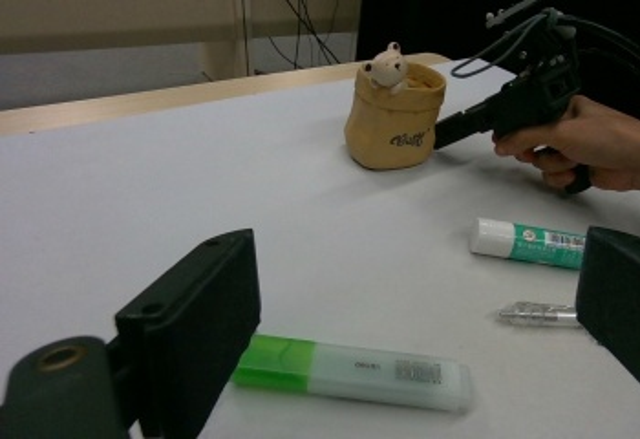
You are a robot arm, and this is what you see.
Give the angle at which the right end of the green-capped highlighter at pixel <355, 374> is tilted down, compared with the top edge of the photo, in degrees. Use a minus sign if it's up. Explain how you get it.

Ends: right <472, 389>; left <236, 358>
Result: 8

